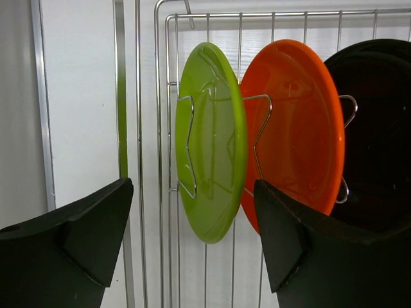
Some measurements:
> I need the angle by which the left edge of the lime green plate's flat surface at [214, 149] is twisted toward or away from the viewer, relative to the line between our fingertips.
Away by 68 degrees.
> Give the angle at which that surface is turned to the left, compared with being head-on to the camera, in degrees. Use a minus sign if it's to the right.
66
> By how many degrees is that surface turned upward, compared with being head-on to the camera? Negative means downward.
-7
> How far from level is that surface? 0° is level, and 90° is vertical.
63 degrees.
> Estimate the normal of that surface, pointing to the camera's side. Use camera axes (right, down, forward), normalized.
[-0.92, 0.05, -0.38]
